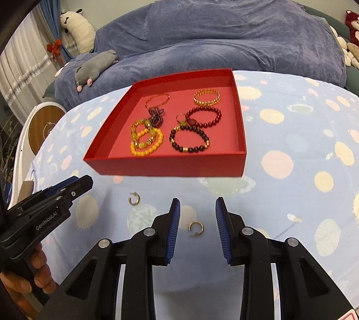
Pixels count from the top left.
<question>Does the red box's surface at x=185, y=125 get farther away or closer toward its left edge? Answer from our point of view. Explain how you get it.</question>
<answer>Normal (right, down, forward): [-0.25, -0.58, -0.78]
Result: farther away</answer>
